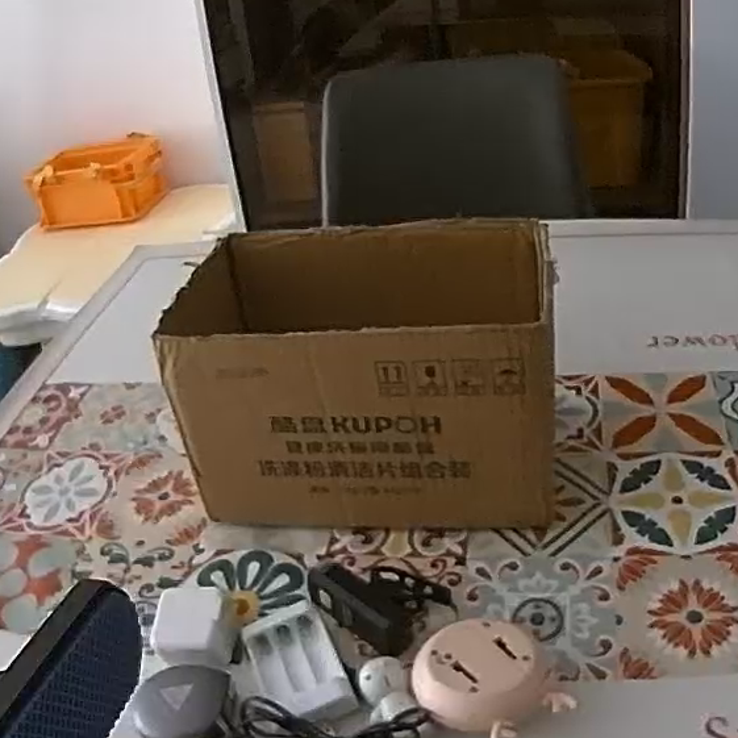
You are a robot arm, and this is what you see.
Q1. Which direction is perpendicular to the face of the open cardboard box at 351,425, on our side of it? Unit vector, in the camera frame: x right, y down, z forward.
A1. x=-0.18, y=0.57, z=-0.80

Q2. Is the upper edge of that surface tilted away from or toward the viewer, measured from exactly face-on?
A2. toward

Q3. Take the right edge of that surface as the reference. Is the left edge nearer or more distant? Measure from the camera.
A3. more distant

